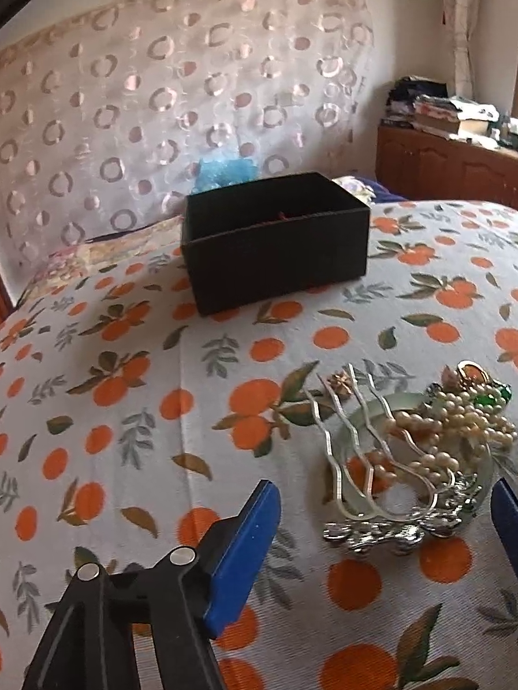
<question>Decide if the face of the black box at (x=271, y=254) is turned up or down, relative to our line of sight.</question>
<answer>Down</answer>
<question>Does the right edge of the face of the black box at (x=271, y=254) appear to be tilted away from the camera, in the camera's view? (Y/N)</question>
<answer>Y</answer>
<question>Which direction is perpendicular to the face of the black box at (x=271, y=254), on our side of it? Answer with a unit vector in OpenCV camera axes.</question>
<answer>[0.22, 0.61, -0.76]</answer>
